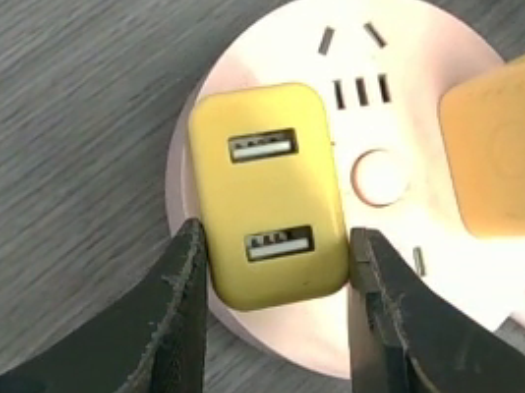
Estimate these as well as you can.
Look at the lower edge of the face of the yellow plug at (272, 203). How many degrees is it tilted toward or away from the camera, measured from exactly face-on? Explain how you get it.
Normal (right, down, forward): (0.10, -0.01, -0.99)
Result: 0 degrees
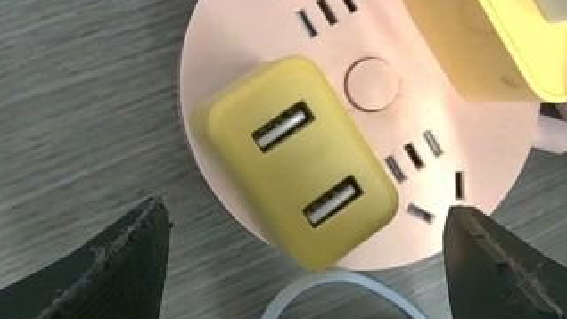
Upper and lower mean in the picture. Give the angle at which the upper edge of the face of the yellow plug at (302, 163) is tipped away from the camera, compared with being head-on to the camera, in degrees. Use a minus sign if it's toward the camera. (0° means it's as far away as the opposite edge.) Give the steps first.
Normal (right, down, forward): (0.10, 0.10, -0.99)
Result: -6
